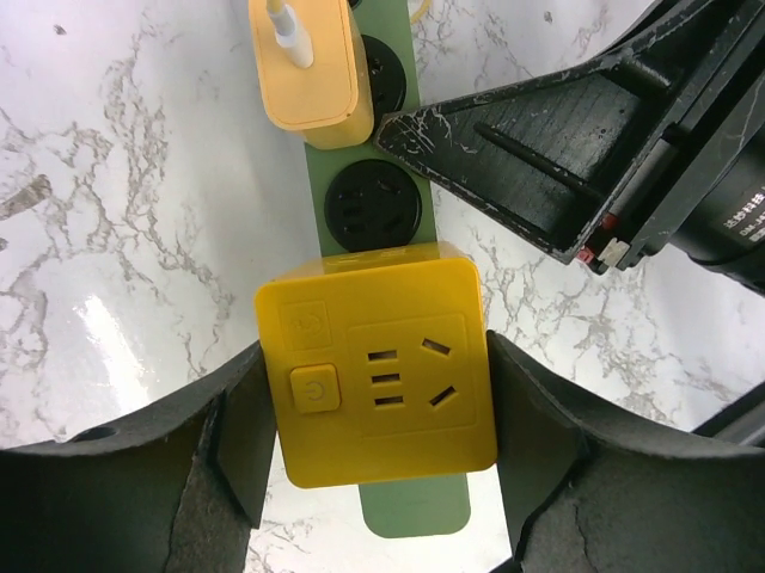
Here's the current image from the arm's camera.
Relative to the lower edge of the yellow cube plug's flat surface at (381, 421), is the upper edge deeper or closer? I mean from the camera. closer
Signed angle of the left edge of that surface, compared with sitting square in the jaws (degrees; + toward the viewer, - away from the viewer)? -1
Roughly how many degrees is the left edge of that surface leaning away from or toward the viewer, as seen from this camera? 2 degrees away from the viewer
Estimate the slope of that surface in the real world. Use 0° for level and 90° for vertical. 22 degrees
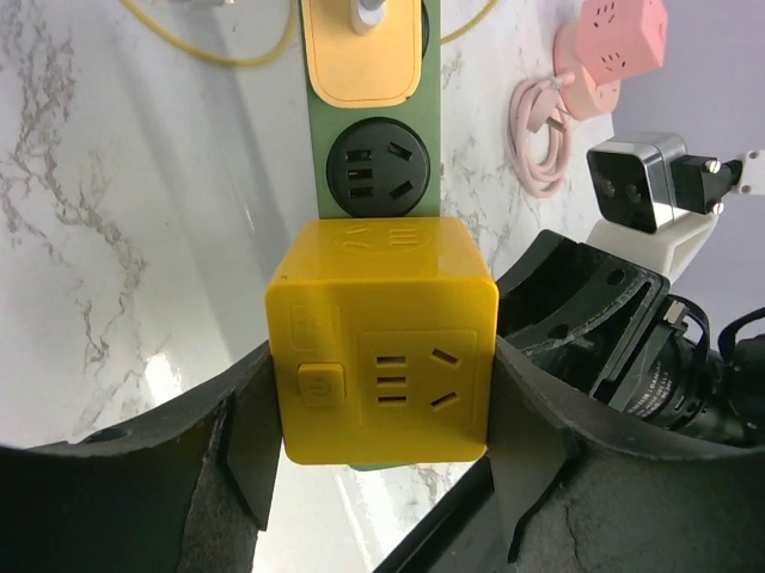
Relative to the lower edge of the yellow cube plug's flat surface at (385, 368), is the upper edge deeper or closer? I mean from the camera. closer
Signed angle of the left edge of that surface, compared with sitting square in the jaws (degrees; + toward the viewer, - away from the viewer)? -1
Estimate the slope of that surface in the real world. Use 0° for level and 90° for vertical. 47 degrees
